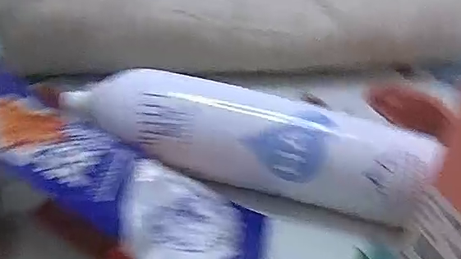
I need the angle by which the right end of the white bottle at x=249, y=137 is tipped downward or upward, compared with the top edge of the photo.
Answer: 16 degrees down.
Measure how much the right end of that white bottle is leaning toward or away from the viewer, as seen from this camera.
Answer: 0 degrees.
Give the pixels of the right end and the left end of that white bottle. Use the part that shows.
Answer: x=431, y=195 and x=63, y=92
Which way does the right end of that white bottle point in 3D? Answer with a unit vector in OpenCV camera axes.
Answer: x=0.96, y=0.27, z=-0.03
